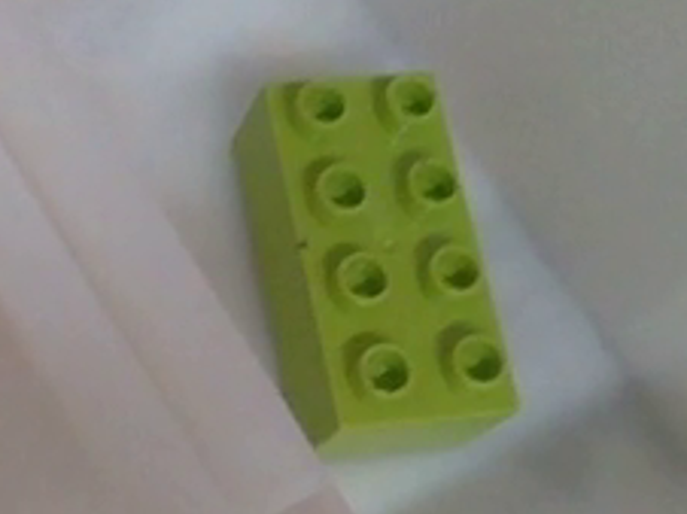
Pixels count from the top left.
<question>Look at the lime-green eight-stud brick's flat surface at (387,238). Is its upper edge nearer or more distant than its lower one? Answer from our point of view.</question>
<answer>More distant.</answer>
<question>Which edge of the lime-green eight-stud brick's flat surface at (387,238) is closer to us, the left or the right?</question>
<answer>The left edge.</answer>
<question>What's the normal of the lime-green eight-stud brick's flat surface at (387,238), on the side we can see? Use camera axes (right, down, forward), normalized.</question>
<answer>x=0.33, y=-0.43, z=-0.84</answer>
